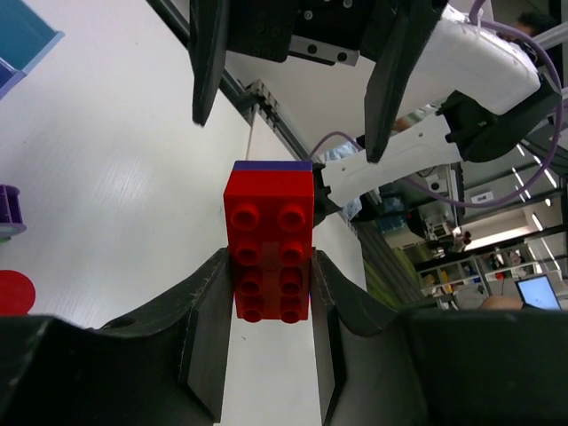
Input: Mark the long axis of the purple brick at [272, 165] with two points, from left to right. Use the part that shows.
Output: [232, 165] and [312, 165]
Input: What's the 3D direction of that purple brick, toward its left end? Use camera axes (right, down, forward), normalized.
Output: x=-1.00, y=-0.01, z=-0.02
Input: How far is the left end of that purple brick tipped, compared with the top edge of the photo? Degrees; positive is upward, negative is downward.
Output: 0
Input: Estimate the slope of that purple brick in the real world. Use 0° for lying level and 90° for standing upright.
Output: 55°
